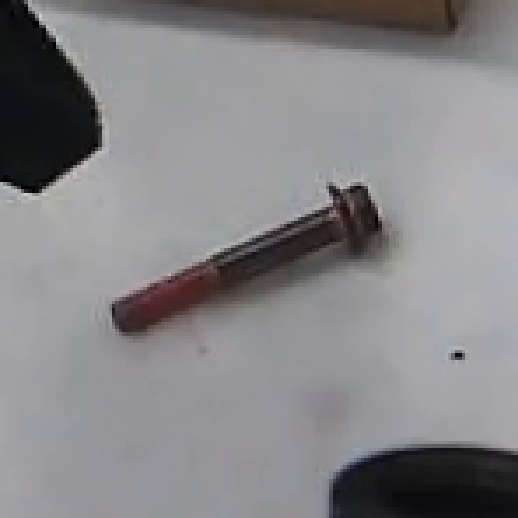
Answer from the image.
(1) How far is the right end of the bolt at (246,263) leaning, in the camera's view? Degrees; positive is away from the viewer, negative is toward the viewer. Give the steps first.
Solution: Ends: right (375,207); left (114,321)
Axis, left to right (right, down, forward): (0.92, -0.40, 0.01)
Result: 0
